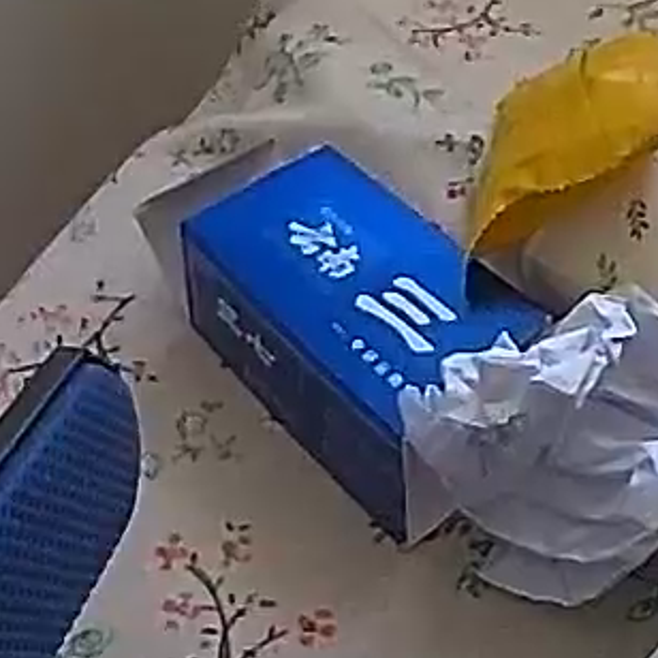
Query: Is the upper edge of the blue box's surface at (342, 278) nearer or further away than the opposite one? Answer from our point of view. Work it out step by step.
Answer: Normal (right, down, forward): x=-0.15, y=-0.67, z=-0.73
Result: further away
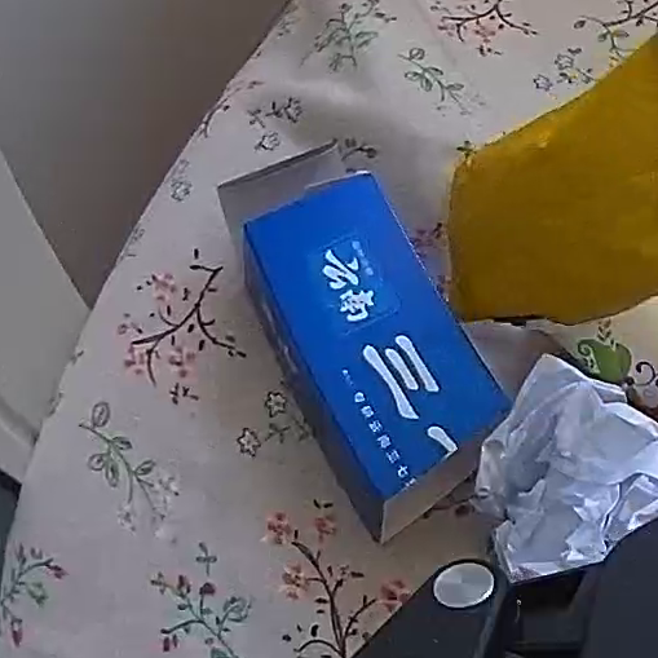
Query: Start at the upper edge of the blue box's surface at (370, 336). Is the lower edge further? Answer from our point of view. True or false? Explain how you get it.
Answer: Normal (right, down, forward): x=-0.07, y=-0.41, z=-0.91
Result: false
